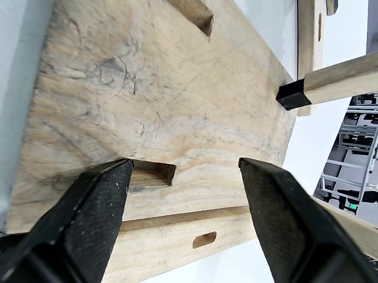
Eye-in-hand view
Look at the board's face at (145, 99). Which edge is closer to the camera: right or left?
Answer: the left edge
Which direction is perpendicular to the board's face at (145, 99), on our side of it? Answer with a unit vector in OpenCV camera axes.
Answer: [0.61, 0.18, -0.77]
